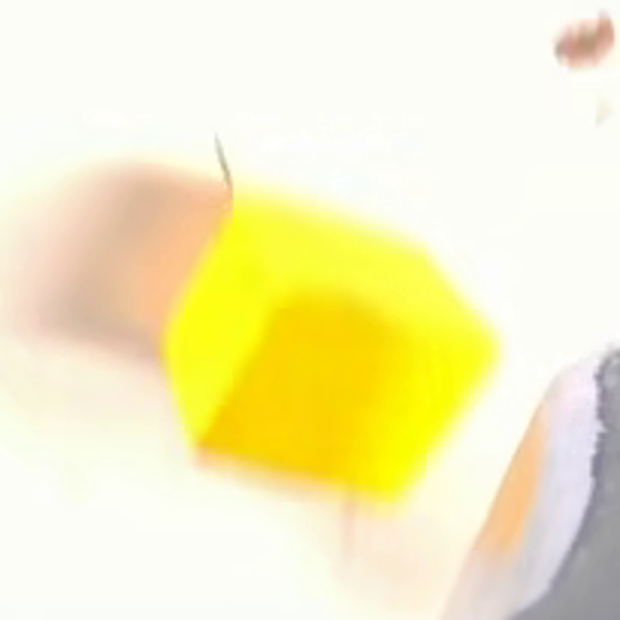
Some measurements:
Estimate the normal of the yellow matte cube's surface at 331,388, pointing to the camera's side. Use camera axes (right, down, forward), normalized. (0.25, 0.46, -0.85)
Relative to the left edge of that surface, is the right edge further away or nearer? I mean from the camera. further away
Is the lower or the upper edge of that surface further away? the lower edge
